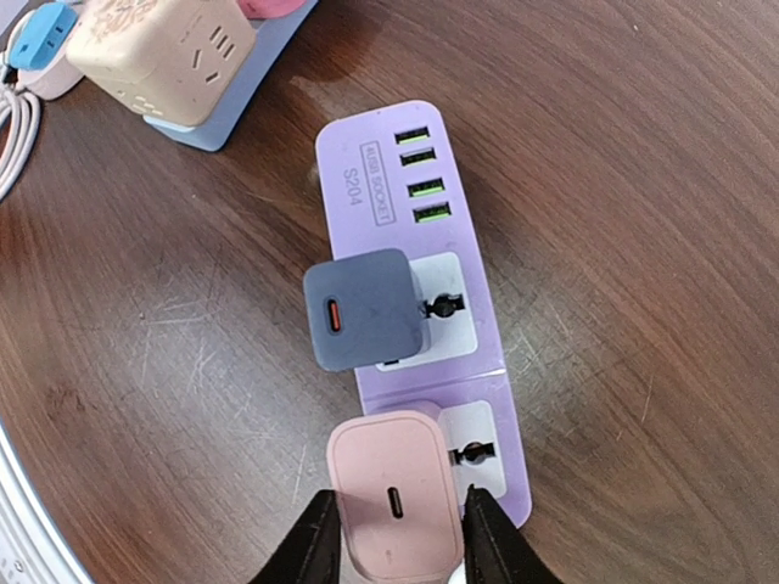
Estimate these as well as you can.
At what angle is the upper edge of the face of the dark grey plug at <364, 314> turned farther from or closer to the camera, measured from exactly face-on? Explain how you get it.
Normal (right, down, forward): (-0.15, -0.13, -0.98)
Result: Farther by 5°.

